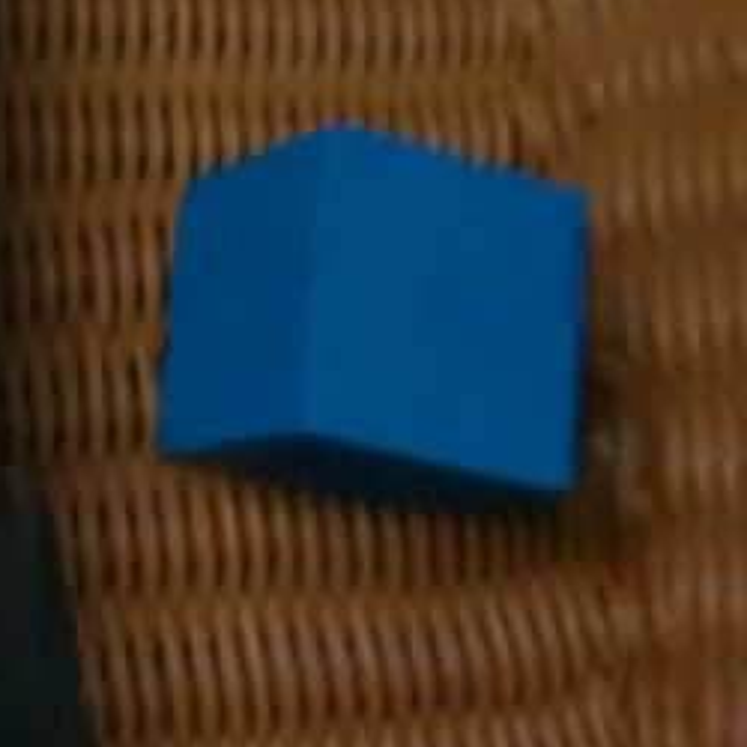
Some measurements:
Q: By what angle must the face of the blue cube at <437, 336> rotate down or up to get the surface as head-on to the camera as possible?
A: turn it down by 8°
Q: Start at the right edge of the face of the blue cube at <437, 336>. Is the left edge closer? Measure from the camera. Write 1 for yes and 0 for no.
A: 1
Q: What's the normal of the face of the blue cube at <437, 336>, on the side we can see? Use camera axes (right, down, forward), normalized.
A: [0.54, -0.10, -0.84]
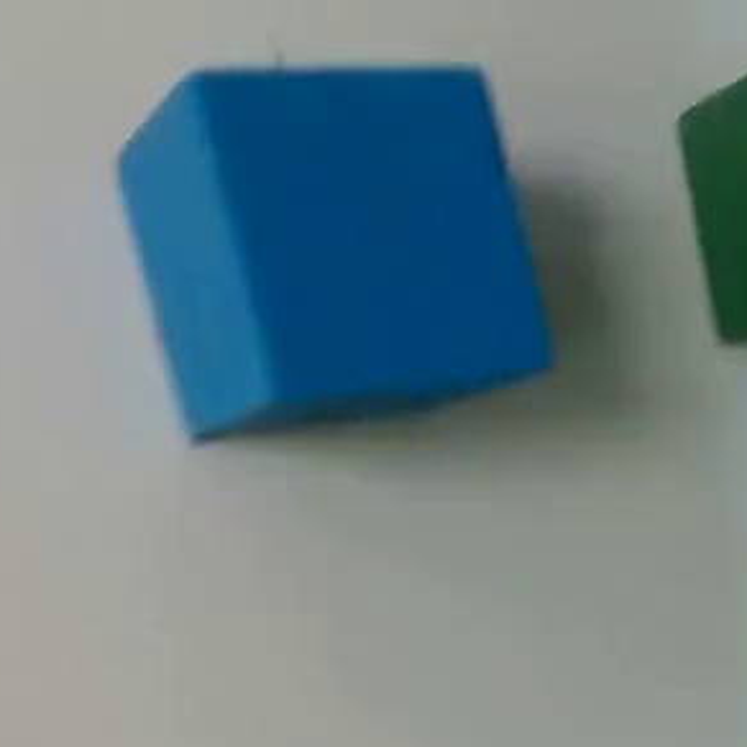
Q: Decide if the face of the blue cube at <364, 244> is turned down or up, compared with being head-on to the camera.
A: up
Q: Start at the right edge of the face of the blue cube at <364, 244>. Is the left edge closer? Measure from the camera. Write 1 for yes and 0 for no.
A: 1
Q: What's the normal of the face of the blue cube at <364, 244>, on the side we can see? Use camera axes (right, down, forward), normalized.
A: [0.34, -0.22, -0.92]
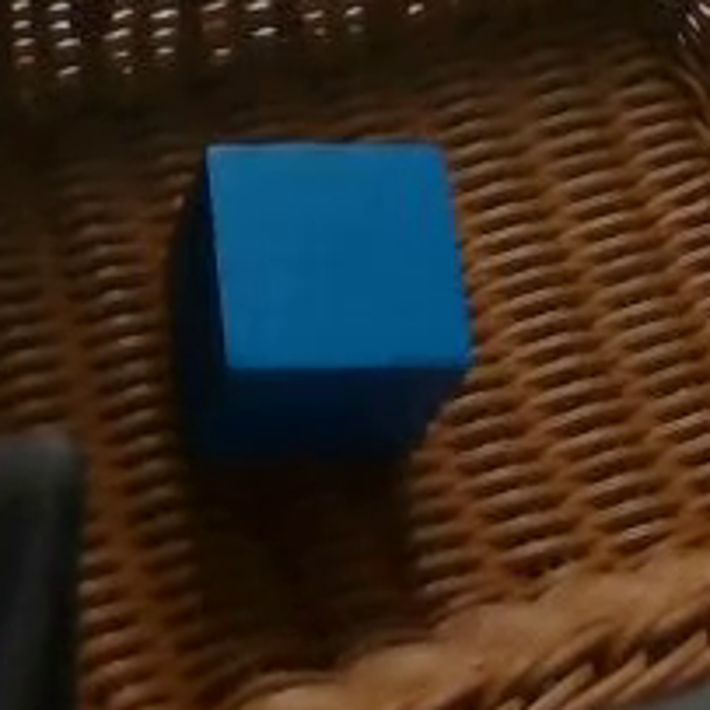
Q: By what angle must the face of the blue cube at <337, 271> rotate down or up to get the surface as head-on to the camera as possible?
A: turn it down by 25°
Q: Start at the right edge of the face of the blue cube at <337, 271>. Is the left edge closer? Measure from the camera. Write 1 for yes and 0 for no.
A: 1
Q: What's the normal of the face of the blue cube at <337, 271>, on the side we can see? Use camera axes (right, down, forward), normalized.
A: [0.27, -0.37, -0.89]
